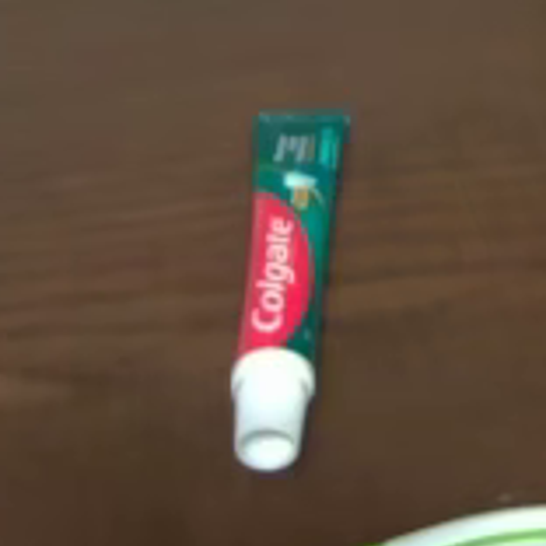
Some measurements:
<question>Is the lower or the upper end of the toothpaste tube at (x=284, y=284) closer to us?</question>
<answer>Lower</answer>
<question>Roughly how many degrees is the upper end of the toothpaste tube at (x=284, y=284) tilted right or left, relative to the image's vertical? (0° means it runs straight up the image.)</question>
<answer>Right by 5 deg</answer>
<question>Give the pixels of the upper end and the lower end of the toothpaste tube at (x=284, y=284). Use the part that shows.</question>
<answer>(x=299, y=109) and (x=268, y=471)</answer>
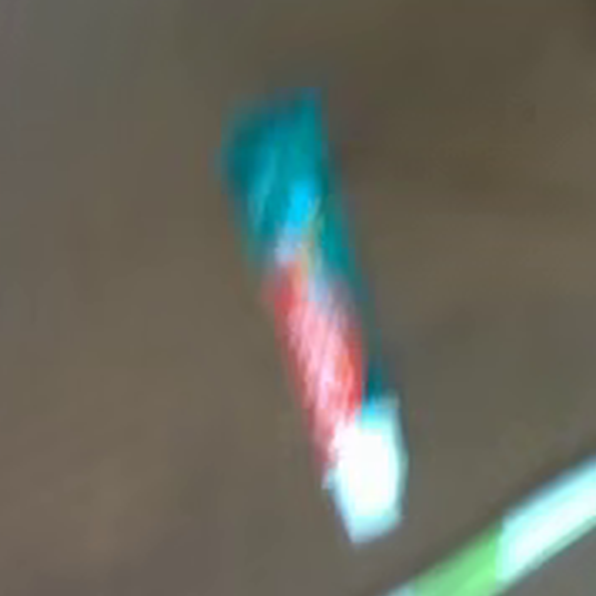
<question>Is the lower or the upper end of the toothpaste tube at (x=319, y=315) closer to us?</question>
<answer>Lower</answer>
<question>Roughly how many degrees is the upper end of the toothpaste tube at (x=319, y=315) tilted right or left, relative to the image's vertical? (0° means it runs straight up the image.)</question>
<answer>Left by 16 deg</answer>
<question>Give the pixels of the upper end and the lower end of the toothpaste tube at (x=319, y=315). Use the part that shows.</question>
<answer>(x=258, y=104) and (x=383, y=532)</answer>
